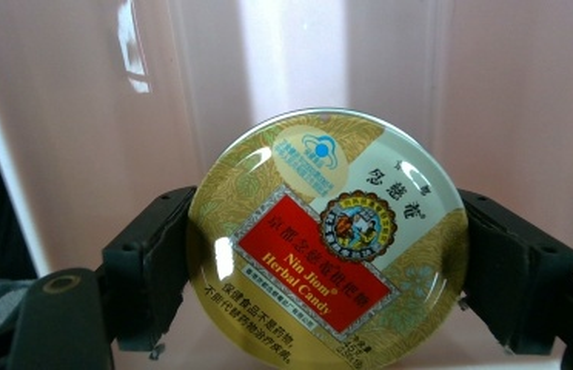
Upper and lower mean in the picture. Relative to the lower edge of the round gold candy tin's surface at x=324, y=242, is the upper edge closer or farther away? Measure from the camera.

Closer

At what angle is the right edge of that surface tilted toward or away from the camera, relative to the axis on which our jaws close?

Toward the camera by 4 degrees

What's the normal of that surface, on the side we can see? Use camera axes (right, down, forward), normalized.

(-0.07, 0.23, -0.97)

